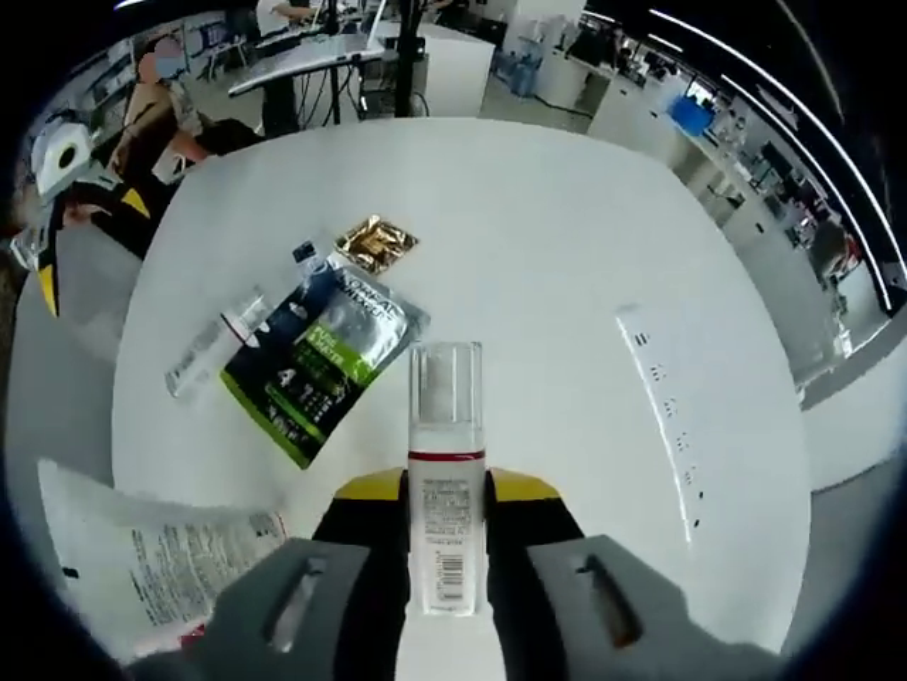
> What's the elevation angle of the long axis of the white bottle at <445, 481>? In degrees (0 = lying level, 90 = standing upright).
16°
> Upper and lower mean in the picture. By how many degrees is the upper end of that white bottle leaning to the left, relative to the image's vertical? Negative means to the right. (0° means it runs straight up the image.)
0
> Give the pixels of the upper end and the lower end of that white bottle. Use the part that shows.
<444, 342> and <447, 616>
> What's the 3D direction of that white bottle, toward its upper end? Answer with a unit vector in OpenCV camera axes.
(-0.01, -0.99, 0.16)
